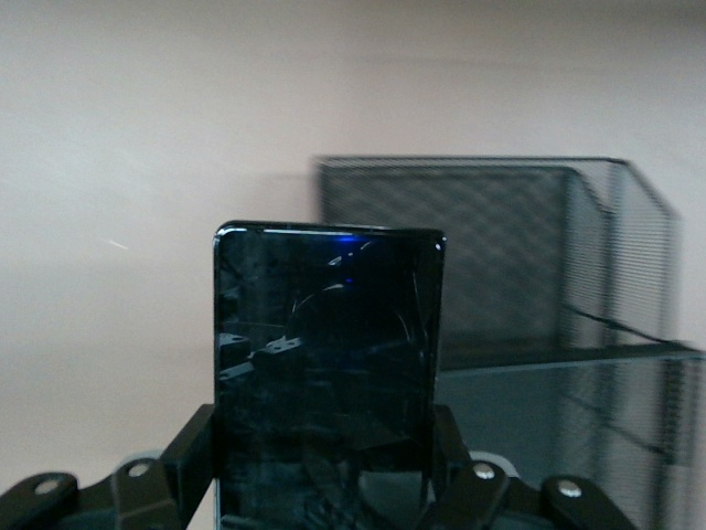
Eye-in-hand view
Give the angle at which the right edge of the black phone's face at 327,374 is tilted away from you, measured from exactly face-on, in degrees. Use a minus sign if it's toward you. -4
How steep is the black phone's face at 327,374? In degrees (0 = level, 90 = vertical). 7 deg.
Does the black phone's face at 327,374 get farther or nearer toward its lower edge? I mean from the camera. Farther.
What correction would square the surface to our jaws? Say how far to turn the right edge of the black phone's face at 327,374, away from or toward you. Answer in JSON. {"turn": "away", "degrees": 1}
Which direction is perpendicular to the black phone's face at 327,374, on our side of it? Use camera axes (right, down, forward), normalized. (-0.01, 0.11, -0.99)
